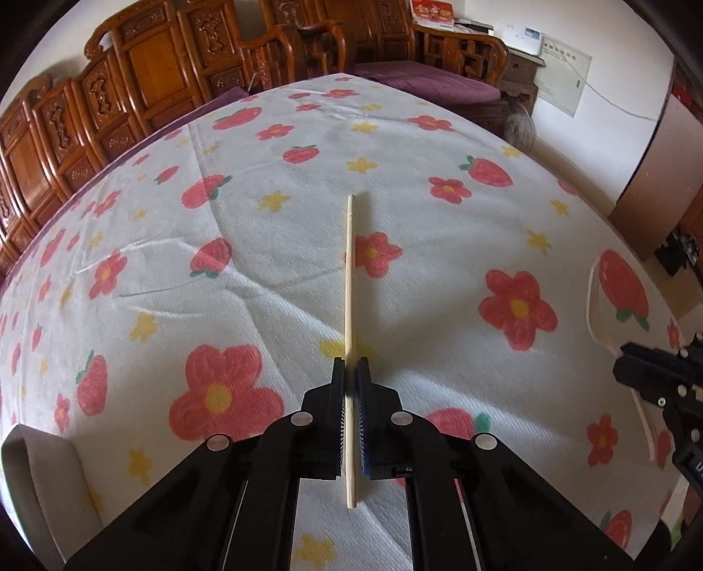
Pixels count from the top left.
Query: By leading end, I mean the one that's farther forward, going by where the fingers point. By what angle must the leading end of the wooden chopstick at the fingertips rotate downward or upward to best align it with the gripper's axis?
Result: turn it 45 degrees down
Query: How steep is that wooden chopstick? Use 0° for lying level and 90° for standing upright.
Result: 1 degree
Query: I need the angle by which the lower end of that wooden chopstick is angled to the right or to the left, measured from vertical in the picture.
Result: 1 degree right
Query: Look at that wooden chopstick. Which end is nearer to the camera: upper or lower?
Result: lower
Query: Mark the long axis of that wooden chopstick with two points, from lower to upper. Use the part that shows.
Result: column 352, row 508 and column 349, row 194
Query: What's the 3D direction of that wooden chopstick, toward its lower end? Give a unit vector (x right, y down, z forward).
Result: (0.01, 0.84, -0.54)
